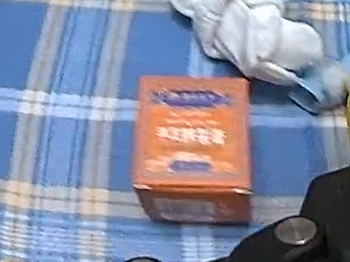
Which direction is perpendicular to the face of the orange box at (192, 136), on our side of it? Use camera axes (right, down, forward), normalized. (-0.10, -0.42, -0.90)
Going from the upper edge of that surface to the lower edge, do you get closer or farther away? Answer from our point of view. Closer
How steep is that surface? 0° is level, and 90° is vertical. 2°
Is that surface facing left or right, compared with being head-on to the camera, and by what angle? Left by 5°
